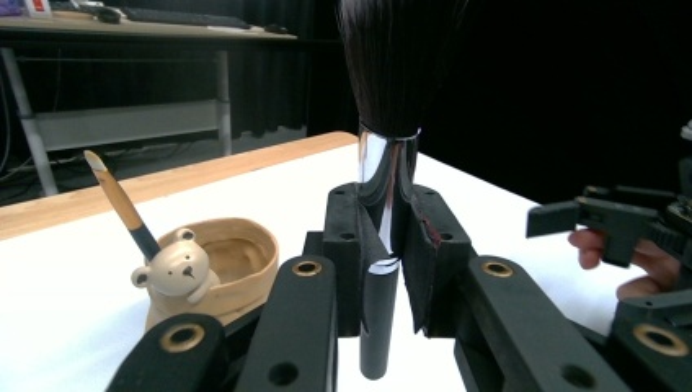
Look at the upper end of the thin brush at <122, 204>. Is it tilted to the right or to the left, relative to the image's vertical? Left.
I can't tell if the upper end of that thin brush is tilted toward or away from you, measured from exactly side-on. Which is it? Toward.
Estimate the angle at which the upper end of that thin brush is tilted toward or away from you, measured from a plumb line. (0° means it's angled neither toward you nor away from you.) 6 degrees toward.
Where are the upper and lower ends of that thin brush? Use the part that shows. <87, 150> and <154, 255>
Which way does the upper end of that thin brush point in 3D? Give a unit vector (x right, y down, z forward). x=-0.02, y=-0.72, z=-0.69
